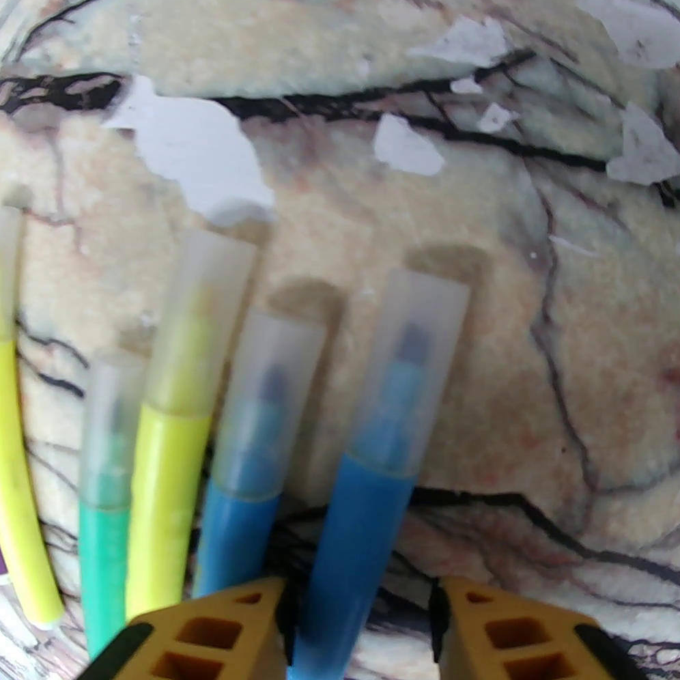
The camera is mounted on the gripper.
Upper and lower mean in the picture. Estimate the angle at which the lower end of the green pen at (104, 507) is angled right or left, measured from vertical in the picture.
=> 2° left
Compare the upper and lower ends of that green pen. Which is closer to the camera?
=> Upper
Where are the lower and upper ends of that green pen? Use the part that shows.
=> (109, 660) and (121, 350)
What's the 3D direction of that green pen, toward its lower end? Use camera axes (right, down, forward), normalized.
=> x=-0.27, y=0.96, z=0.09
